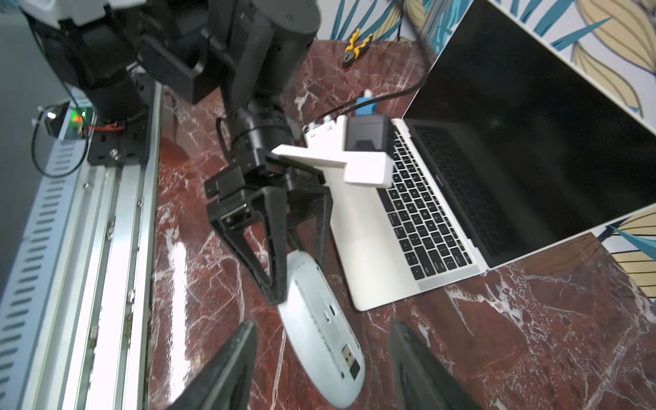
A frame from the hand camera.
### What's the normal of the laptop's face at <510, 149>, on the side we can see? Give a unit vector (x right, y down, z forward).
(-0.93, 0.13, -0.34)

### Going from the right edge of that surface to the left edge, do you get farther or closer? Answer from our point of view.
Farther.

